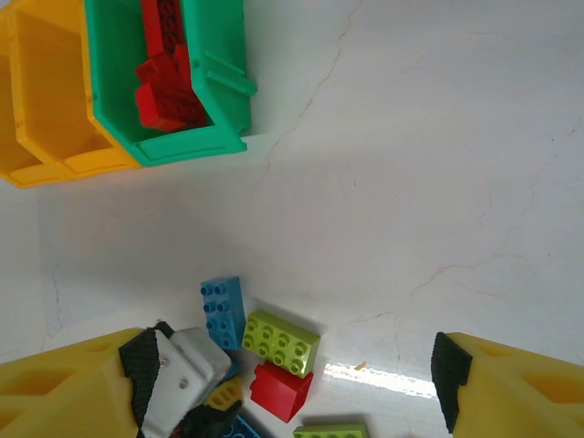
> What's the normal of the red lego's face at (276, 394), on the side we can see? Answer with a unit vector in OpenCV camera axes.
x=-0.47, y=0.03, z=-0.88
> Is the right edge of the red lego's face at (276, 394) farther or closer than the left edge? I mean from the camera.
Closer.
